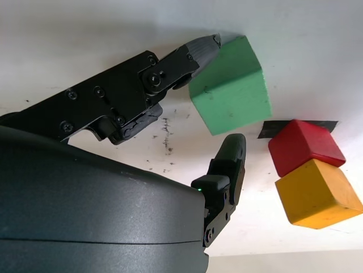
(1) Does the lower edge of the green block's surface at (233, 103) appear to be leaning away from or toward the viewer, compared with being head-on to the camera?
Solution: away
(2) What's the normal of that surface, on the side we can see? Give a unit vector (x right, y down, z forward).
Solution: [0.07, 0.72, -0.69]
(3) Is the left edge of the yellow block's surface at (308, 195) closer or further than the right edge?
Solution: further
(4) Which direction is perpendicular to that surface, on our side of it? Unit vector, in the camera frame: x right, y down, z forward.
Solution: [-0.89, -0.23, -0.39]
